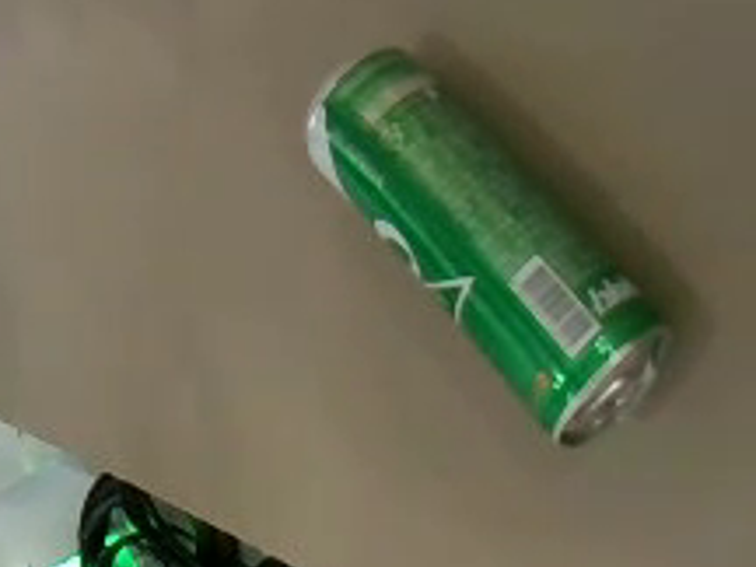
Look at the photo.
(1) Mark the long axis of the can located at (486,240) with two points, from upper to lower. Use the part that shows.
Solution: (330,78) and (629,413)
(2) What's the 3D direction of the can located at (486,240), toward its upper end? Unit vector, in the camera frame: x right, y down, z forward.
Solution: (-0.61, -0.68, 0.41)
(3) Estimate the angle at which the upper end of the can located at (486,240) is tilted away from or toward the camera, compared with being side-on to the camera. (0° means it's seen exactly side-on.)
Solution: 23° away
